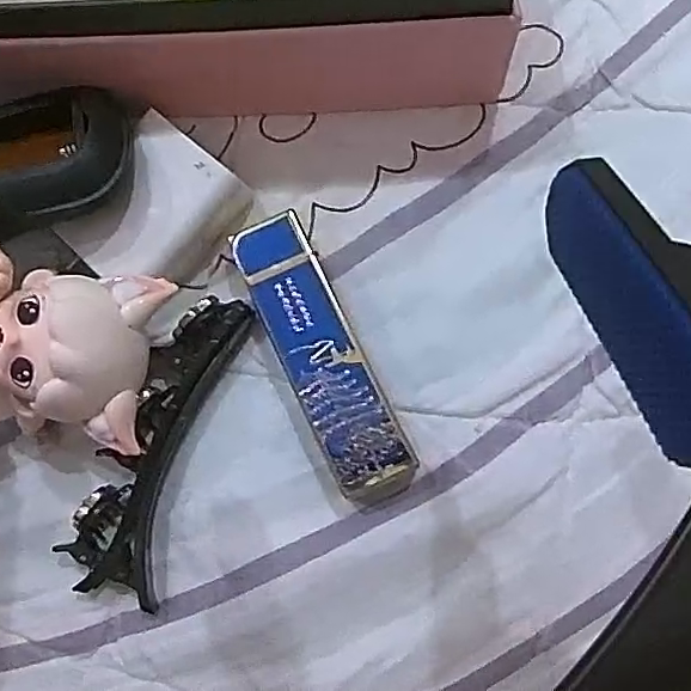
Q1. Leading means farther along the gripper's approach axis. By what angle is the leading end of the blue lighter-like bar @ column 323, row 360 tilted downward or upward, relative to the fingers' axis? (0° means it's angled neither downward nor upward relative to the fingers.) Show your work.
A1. Ends: upper column 258, row 224; lower column 391, row 493
Axis, lower to upper (right, down, forward): [-0.43, -0.88, 0.18]
Fingers: [-0.13, -0.71, 0.70]
Result: Up by 30°.

